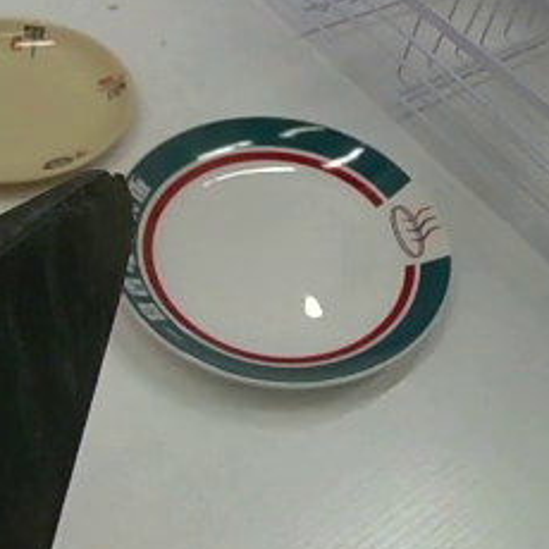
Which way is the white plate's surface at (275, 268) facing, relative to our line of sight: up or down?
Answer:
up
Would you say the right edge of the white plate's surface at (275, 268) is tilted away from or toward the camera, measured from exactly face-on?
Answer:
away from the camera
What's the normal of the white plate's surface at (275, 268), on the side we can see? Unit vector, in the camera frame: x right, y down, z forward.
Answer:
(0.15, -0.62, -0.77)
